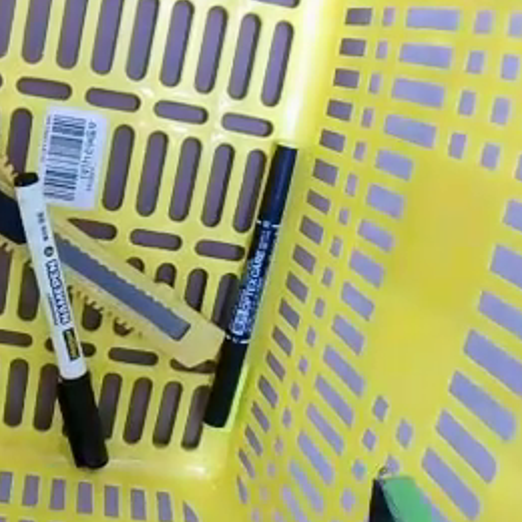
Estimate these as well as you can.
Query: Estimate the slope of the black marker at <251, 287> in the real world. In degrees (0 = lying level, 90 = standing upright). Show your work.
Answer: Ends: lower <212, 426>; upper <288, 147>
Axis, upper to lower (right, down, forward): x=-0.25, y=0.94, z=0.24
Up: x=0.24, y=0.30, z=-0.92
Result: 0 deg
